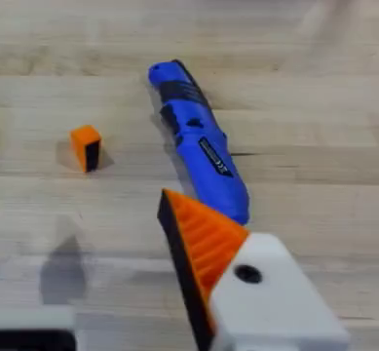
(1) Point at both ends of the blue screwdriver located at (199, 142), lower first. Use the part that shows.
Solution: (237, 226) and (162, 60)
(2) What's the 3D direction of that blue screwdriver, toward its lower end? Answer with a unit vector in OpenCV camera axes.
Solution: (0.36, 0.91, -0.22)
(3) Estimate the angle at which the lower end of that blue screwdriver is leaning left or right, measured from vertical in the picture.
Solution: 24° right
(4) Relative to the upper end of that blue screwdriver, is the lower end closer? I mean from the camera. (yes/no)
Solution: yes
